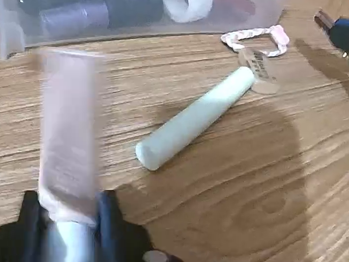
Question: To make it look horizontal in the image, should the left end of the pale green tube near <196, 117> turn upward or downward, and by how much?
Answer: turn it up by 39 degrees

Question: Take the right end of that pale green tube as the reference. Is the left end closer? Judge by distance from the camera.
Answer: yes

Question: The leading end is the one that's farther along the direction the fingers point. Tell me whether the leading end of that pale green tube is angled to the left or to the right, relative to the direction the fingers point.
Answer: right

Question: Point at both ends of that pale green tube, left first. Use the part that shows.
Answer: <139, 162> and <251, 70>

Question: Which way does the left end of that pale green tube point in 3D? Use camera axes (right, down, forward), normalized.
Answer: [-0.63, 0.48, -0.62]

